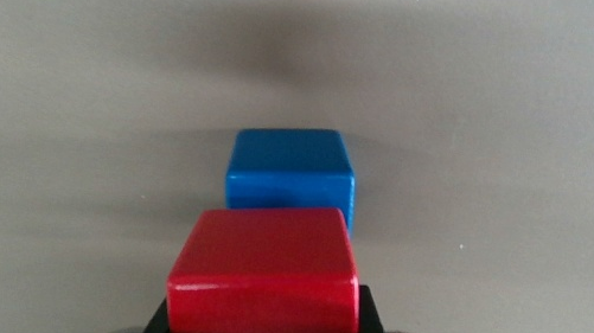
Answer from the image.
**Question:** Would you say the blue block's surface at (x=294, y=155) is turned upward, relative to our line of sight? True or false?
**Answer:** True.

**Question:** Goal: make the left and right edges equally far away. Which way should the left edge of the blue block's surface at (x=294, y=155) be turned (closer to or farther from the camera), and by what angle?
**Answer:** Turn it farther from the camera by 4°.

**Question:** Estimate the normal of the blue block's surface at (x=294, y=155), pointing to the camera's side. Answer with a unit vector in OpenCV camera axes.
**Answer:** x=0.03, y=-0.89, z=-0.45

